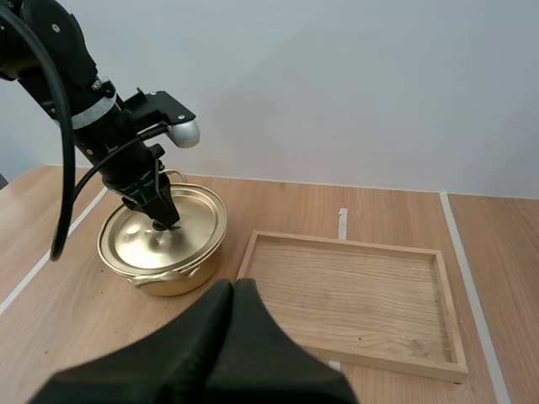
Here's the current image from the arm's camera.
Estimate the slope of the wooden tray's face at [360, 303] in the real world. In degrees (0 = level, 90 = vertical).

0°

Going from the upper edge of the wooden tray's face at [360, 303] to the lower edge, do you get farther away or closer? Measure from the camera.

closer

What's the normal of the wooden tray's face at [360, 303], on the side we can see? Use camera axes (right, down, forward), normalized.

[-0.08, -0.74, -0.66]

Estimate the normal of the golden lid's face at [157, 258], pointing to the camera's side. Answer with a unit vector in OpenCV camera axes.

[-0.08, -0.74, -0.67]

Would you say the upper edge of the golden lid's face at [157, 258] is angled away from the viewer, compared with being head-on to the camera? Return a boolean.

true

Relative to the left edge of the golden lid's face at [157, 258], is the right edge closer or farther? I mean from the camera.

closer

